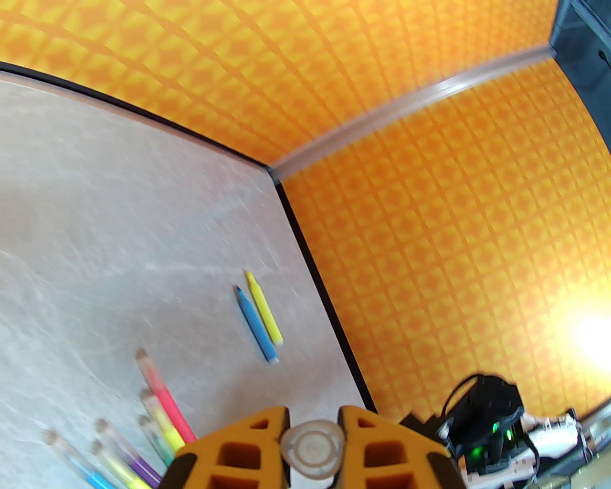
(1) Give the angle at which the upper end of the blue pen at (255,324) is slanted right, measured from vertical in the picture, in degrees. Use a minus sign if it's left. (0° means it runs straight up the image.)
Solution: -28
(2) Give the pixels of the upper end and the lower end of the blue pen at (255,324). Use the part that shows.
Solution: (235,286) and (276,362)
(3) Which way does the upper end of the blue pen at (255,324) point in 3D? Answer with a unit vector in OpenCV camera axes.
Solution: x=-0.45, y=-0.89, z=0.06
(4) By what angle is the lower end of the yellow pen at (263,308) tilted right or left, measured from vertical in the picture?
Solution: right by 24 deg
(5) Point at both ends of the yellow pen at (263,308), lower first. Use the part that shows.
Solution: (280,345) and (247,271)
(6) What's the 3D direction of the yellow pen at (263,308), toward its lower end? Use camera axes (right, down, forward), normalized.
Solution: x=0.41, y=0.89, z=-0.18
